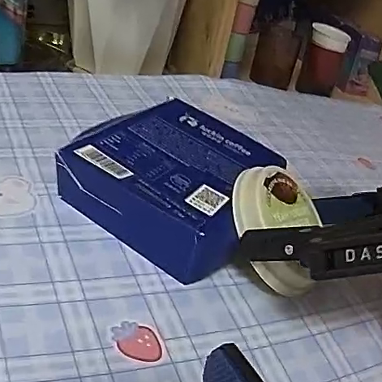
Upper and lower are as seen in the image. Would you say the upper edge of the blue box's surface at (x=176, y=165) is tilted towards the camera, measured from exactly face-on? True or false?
False.

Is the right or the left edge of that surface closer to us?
Left.

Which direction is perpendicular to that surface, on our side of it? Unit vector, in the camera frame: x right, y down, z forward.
x=0.30, y=-0.77, z=-0.56

